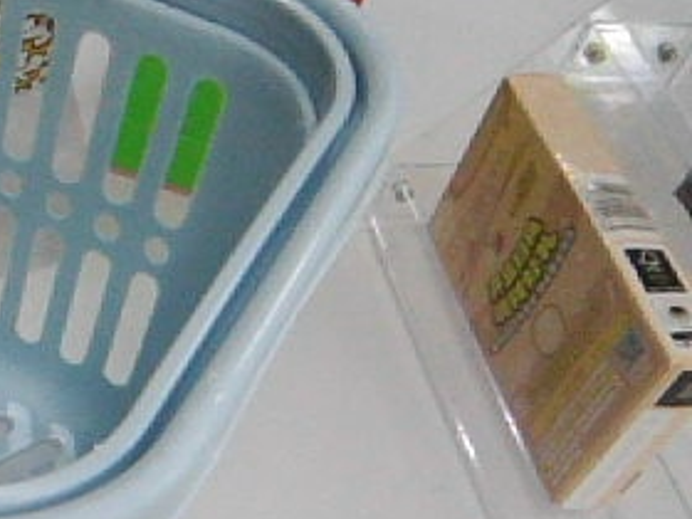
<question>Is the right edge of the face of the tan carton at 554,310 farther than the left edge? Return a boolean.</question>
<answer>false</answer>
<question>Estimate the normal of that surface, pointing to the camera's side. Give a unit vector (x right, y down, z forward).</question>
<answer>[-0.90, -0.03, -0.43]</answer>
